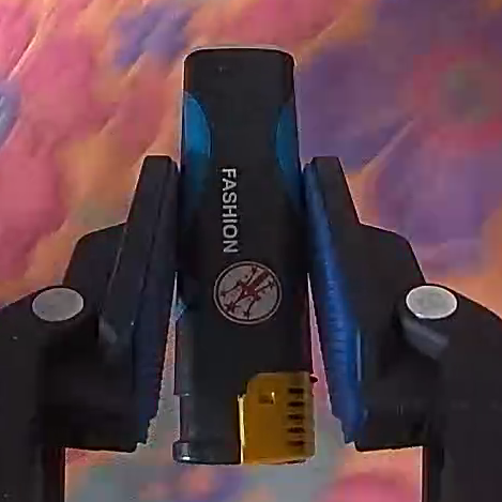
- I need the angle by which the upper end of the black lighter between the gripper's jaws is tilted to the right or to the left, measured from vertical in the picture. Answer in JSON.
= {"direction": "left", "degrees": 2}
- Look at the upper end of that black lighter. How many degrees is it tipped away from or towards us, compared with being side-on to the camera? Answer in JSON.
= {"direction": "away", "degrees": 24}
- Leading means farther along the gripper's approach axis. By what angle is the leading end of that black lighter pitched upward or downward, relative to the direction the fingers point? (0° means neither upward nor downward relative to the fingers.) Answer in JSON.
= {"direction": "up", "degrees": 32}
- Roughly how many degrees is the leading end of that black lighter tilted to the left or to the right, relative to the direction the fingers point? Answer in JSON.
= {"direction": "left", "degrees": 2}
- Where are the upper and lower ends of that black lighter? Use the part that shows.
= 235,49 and 248,464
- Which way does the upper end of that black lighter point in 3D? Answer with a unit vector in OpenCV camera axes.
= [-0.04, -0.93, 0.37]
